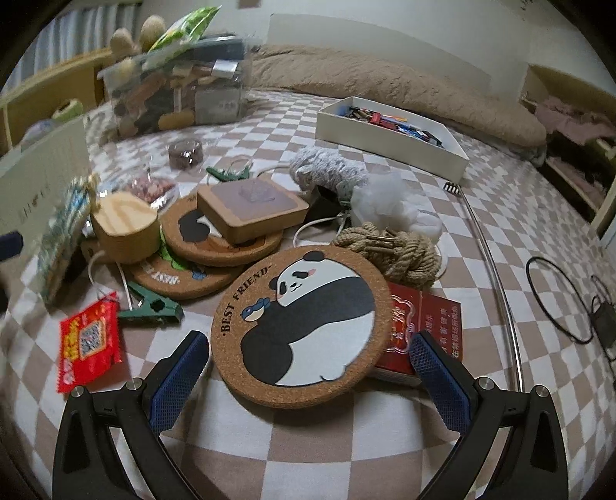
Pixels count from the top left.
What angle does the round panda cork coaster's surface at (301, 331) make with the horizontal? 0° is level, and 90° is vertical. 23 degrees.
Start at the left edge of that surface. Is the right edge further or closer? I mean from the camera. Closer.
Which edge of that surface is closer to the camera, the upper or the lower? The lower edge.
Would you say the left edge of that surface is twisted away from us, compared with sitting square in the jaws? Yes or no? Yes.
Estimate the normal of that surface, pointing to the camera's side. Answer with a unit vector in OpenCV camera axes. [-0.29, -0.74, -0.60]
